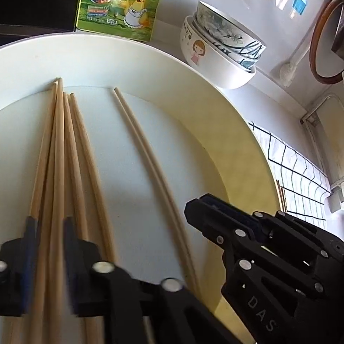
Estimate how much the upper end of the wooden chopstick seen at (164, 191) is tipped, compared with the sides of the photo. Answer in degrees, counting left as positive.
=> 21
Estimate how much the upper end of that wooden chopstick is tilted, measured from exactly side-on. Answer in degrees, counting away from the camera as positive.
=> 9
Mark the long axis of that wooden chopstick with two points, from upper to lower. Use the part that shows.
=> (114, 88) and (196, 299)
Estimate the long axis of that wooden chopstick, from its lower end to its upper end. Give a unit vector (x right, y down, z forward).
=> [-0.41, -0.89, 0.18]
